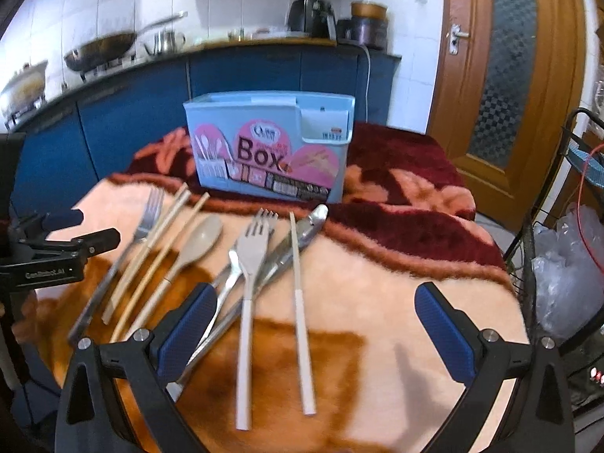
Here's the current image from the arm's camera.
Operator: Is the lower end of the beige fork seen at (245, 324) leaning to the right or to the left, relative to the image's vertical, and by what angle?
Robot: left by 3°
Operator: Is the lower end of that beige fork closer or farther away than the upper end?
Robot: closer
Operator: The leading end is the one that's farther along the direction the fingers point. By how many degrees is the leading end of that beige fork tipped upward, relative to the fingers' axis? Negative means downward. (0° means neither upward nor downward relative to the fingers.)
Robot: 29
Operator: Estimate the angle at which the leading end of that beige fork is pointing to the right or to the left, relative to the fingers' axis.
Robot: left by 5°
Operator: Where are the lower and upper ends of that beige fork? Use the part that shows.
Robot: (244, 430) and (256, 216)
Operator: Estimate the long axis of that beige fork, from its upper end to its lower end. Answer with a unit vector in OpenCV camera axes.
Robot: [0.04, 0.73, -0.69]
